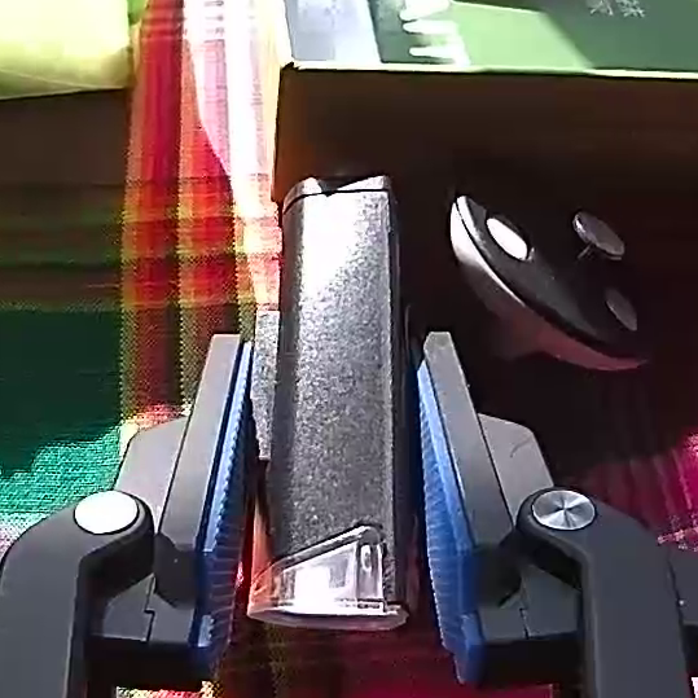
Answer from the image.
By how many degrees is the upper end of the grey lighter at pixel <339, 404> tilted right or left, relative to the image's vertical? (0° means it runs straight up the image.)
right by 1 degree
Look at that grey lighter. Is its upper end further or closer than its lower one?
further
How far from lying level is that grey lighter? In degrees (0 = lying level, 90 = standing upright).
2 degrees
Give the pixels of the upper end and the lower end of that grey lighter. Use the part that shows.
<341, 177> and <336, 629>
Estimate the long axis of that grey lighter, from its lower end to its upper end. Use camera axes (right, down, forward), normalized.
x=0.00, y=-0.92, z=0.39
